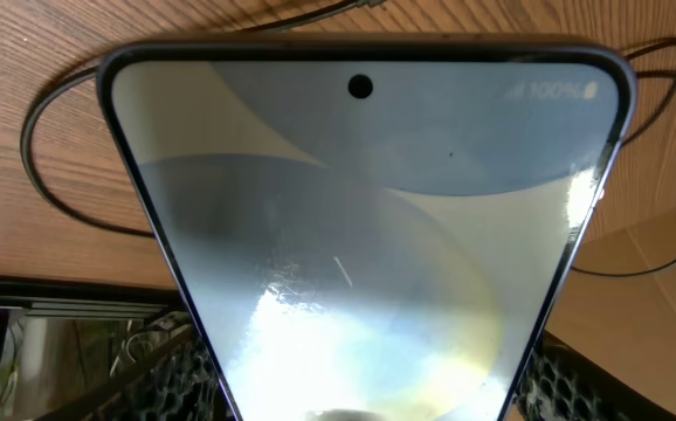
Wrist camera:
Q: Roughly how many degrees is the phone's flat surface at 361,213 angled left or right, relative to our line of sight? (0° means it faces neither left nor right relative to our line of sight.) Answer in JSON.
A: {"direction": "left", "degrees": 4}
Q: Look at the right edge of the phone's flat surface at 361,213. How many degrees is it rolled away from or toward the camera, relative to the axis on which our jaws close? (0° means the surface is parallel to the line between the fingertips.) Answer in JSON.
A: {"direction": "toward", "degrees": 1}
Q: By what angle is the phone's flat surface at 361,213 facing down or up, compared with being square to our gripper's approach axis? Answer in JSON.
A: {"direction": "down", "degrees": 5}
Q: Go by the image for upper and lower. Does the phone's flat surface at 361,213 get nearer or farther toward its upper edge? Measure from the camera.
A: Nearer.
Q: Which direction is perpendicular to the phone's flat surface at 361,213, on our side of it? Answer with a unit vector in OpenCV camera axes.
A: (-0.11, 0.52, -0.85)
